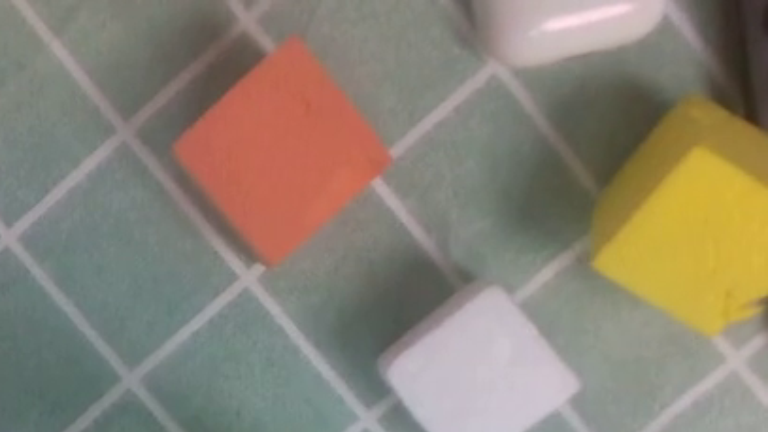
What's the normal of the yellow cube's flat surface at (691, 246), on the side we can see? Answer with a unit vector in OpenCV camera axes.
x=-0.18, y=0.46, z=-0.87

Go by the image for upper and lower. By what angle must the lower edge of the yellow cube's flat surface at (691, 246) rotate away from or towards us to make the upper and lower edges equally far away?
Turn it towards us by 29°.

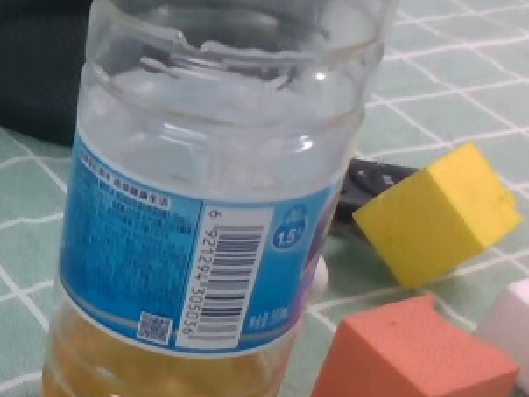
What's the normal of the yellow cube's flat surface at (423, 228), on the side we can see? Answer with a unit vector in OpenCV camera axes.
x=-0.63, y=0.12, z=-0.76

